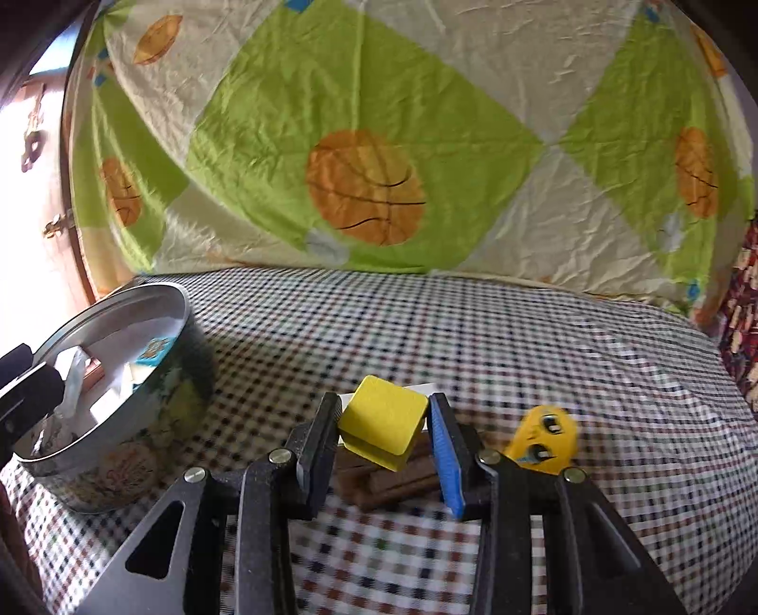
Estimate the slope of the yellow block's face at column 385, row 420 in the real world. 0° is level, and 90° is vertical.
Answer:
17°
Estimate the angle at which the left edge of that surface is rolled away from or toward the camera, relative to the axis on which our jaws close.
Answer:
0°
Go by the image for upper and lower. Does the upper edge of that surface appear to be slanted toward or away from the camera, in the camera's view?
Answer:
away
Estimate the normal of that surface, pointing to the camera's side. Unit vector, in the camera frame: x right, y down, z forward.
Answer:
x=0.00, y=-0.69, z=-0.72
